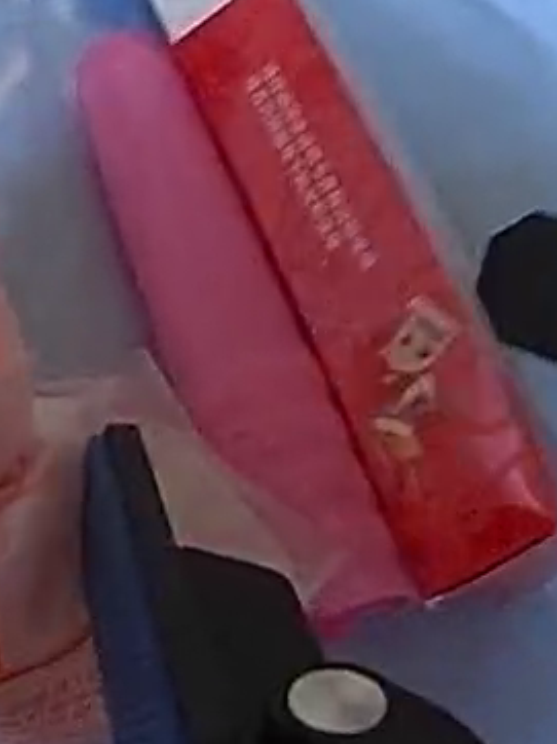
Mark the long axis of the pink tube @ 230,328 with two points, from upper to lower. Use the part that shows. 90,35 and 361,624
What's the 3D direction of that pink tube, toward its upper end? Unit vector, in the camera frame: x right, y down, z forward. x=-0.39, y=-0.81, z=0.44
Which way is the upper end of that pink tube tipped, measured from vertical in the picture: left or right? left
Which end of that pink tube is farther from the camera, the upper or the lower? the upper end
